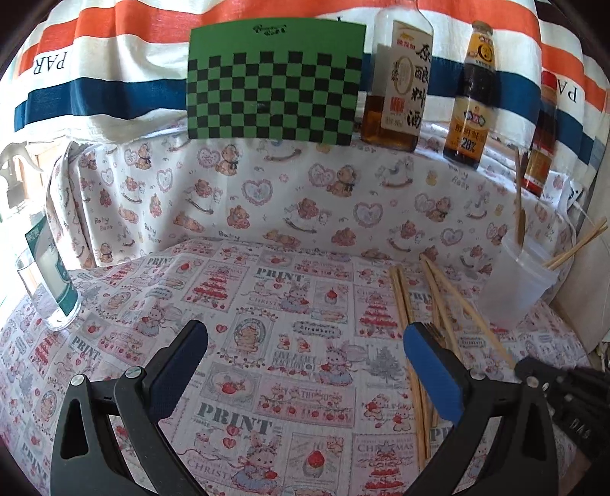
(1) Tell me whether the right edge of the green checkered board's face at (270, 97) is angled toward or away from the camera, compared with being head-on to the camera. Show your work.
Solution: Normal (right, down, forward): [-0.07, 0.61, -0.79]
Result: toward the camera
